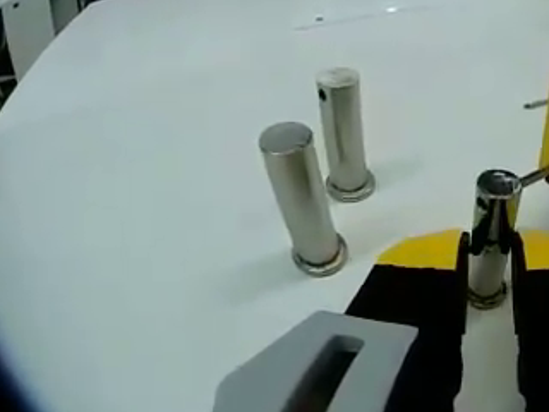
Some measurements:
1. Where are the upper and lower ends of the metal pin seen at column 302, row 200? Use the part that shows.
column 281, row 123 and column 329, row 275
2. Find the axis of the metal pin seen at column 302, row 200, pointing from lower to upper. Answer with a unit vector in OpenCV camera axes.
[-0.25, -0.69, -0.68]
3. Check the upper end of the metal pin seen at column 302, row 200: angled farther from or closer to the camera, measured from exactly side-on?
closer
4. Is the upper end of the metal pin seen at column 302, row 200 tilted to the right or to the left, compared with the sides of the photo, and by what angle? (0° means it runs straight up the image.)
left by 17 degrees
